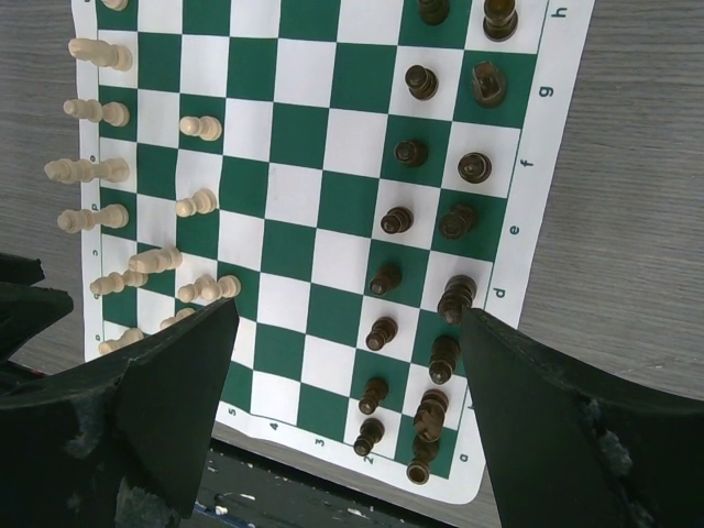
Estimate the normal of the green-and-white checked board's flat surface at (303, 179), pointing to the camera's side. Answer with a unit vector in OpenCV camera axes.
(-0.33, 0.19, -0.92)
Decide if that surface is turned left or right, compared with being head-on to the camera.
Left.
